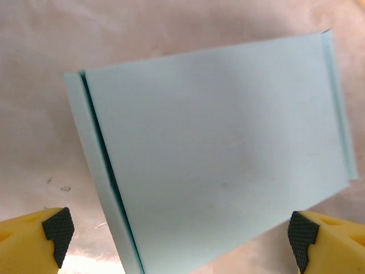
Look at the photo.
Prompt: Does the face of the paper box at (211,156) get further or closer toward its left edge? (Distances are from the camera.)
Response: closer

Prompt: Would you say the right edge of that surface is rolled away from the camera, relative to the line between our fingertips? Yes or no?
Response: yes

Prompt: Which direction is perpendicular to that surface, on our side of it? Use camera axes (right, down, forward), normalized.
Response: (0.39, 0.01, -0.92)

